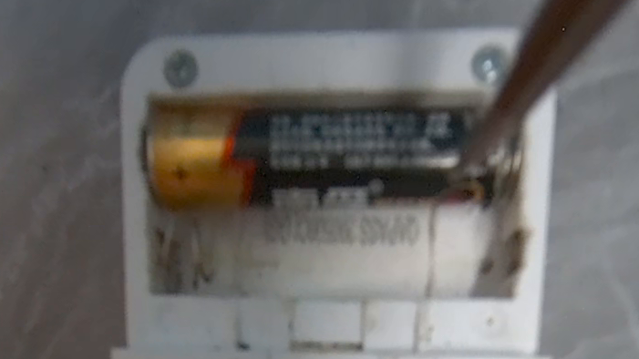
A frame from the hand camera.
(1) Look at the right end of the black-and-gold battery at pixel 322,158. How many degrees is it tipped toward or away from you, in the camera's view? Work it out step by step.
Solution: Ends: right 501,154; left 144,162
Axis, left to right (right, down, forward): x=1.00, y=-0.02, z=-0.07
Result: 4° toward
